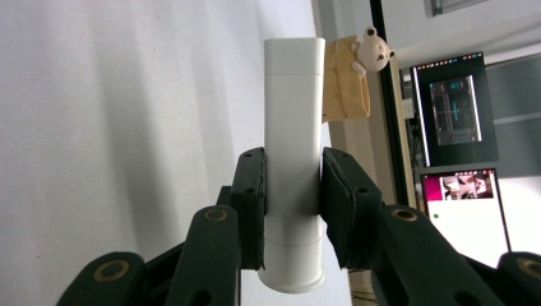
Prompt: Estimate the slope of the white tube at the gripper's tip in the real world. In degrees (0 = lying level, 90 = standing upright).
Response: 11°

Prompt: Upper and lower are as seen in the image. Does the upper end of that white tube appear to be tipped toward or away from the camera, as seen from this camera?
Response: toward

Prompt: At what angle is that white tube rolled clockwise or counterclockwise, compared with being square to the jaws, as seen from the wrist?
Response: 2° counterclockwise

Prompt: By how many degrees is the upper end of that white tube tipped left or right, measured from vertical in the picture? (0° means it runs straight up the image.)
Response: 0°

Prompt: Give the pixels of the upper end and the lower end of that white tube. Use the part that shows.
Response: (292,39) and (294,292)

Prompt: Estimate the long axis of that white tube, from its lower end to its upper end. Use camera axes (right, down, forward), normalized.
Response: (-0.02, -0.98, -0.19)

